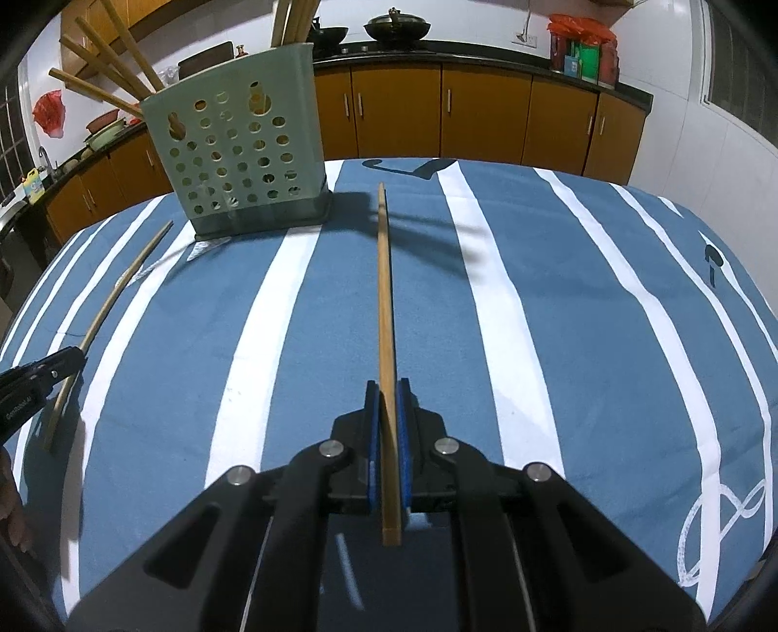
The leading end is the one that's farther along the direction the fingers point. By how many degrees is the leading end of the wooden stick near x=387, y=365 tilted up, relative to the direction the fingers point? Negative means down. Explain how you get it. Ends: upper x=381, y=183; lower x=392, y=545
Axis, lower to upper (right, down, forward): (-0.03, -0.75, 0.66)
Fingers: (-0.01, -0.25, 0.97)
Result: 34
